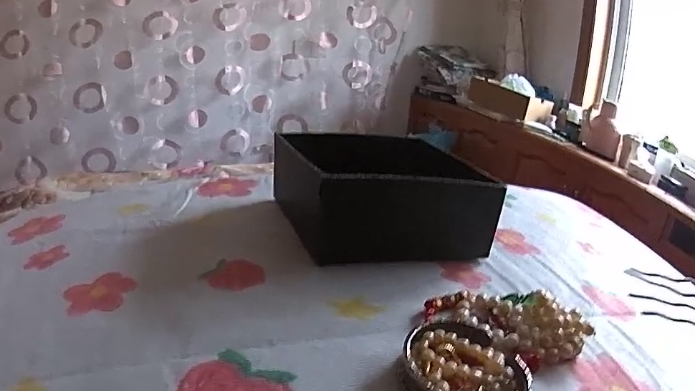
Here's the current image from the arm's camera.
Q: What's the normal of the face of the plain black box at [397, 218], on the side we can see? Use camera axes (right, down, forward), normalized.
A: [0.32, 0.35, -0.88]
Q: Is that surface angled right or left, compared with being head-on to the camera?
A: Right
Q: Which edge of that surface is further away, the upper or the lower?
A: The lower edge
